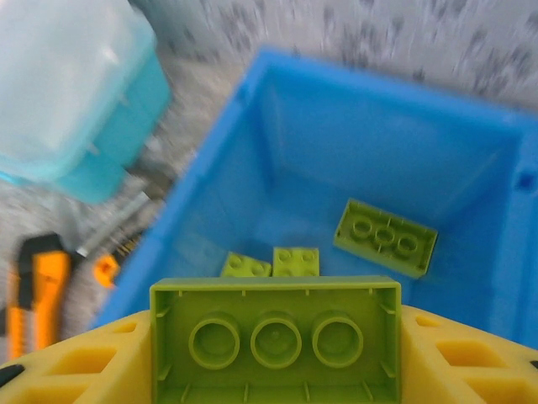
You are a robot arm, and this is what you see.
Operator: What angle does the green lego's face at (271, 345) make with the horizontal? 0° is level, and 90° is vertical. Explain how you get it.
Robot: Normal (right, down, forward): (-0.02, -0.06, -1.00)
Up: (-0.11, -0.42, -0.90)
Result: 22°.
